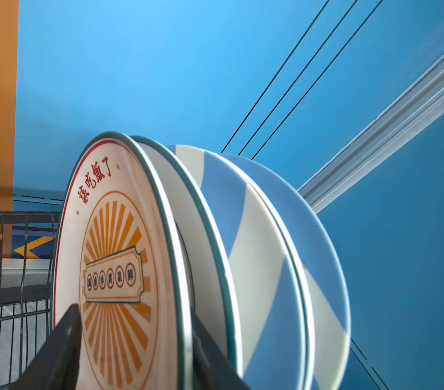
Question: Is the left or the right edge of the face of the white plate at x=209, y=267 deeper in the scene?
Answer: left

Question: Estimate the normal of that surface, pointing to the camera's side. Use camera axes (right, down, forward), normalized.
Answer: (-0.47, -0.15, -0.87)

